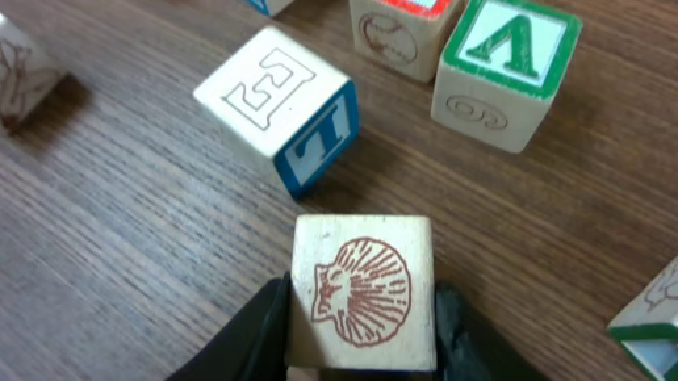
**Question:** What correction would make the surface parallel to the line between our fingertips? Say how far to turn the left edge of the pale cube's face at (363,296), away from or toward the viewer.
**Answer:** Turn it toward the viewer by 3°

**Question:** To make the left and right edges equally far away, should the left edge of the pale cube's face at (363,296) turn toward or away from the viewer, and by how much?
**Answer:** Turn it toward the viewer by 3°

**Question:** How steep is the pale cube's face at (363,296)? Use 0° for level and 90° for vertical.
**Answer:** 3°

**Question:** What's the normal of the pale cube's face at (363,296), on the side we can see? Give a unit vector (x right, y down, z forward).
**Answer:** x=-0.10, y=-0.30, z=-0.95

